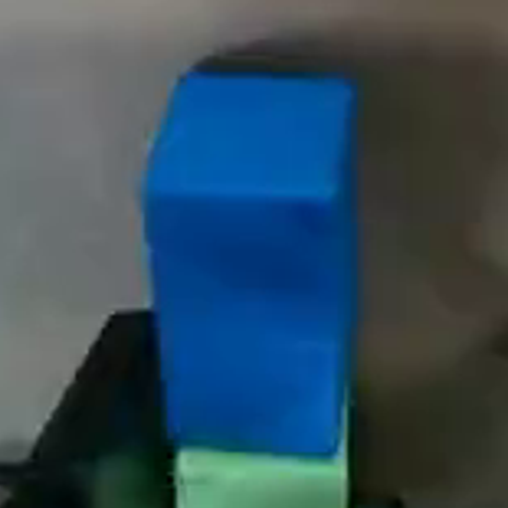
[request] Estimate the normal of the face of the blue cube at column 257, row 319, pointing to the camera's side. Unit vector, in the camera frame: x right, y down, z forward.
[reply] [-0.09, 0.66, -0.75]
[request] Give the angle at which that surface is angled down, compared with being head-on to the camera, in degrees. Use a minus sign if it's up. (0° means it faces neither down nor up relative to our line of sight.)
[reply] 44
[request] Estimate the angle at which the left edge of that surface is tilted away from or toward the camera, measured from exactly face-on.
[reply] away by 7 deg
